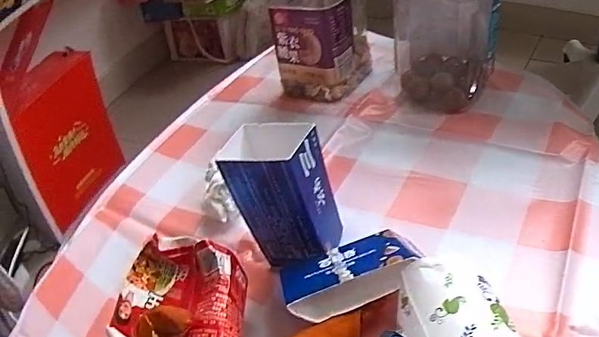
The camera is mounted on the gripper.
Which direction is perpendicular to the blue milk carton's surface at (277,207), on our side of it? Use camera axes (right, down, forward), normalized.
(-0.25, 0.65, -0.71)
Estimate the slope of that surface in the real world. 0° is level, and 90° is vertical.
88°
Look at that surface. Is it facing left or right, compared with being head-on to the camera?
left
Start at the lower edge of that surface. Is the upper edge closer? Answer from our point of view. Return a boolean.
true
